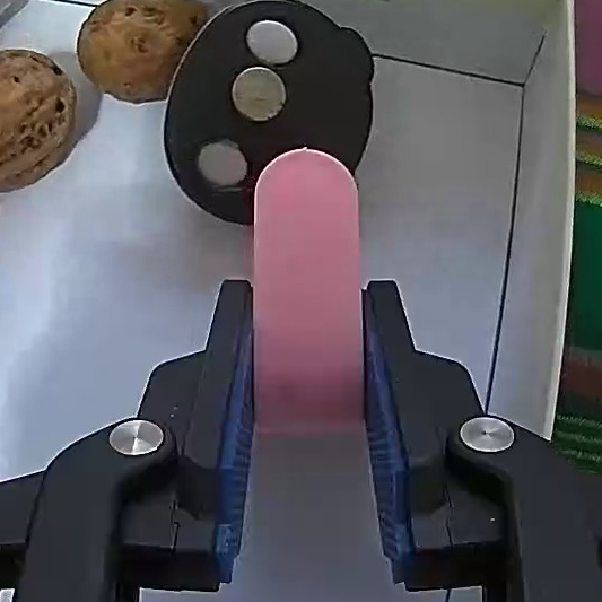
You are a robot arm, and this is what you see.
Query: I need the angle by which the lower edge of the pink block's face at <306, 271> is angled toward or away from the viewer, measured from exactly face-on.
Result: 16 degrees toward the viewer
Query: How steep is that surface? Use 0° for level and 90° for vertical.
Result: 5 degrees
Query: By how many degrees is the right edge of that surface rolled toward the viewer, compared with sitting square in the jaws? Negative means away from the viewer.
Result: 0
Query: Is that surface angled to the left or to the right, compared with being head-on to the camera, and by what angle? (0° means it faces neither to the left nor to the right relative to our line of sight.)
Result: 1 degree to the right
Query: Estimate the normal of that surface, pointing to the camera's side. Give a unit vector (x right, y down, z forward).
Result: x=0.00, y=-0.23, z=-0.97
